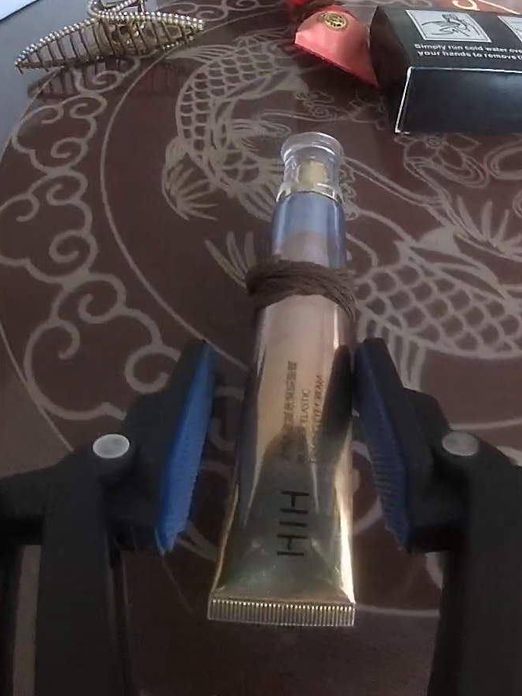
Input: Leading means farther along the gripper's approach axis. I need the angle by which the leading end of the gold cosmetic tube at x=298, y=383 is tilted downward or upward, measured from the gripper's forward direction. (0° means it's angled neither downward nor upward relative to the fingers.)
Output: Up by 39 degrees.
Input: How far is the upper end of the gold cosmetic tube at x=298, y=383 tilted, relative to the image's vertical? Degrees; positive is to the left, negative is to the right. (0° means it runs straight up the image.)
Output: -4
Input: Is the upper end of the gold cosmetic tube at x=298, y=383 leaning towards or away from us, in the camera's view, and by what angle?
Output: Away by 24 degrees.
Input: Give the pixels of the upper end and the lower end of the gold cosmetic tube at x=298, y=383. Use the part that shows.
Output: x=313, y=134 and x=279, y=626
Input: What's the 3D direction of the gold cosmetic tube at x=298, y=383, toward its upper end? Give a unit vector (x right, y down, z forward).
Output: [0.10, -0.92, 0.38]
